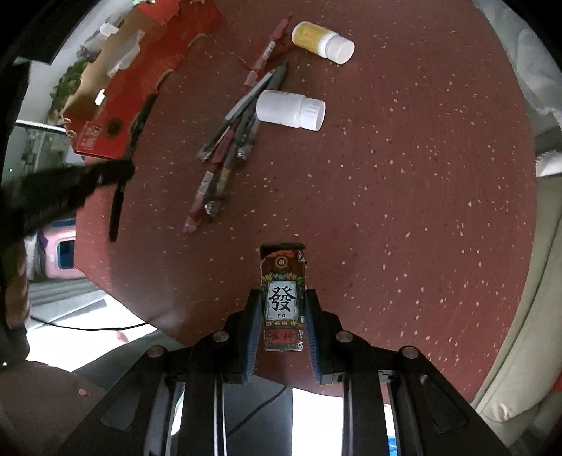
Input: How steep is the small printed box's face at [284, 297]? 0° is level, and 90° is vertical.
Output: 16°
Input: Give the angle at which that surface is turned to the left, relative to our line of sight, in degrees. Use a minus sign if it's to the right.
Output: -2
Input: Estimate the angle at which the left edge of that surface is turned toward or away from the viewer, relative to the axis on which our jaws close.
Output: toward by 1°
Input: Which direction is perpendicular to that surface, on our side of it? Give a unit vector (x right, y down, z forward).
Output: x=0.01, y=-0.10, z=-1.00
